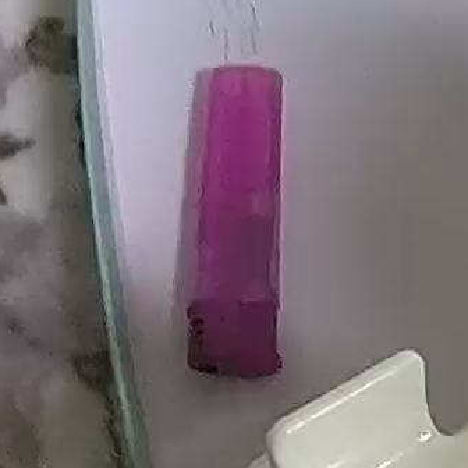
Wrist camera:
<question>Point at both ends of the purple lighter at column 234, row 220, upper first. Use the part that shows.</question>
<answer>column 243, row 64 and column 229, row 378</answer>
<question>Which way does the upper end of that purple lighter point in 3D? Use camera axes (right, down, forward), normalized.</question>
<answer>[0.03, -0.86, 0.50]</answer>
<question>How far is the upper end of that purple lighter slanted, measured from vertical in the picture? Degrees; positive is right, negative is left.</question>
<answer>3</answer>
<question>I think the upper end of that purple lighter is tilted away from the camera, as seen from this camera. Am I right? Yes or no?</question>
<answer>yes</answer>
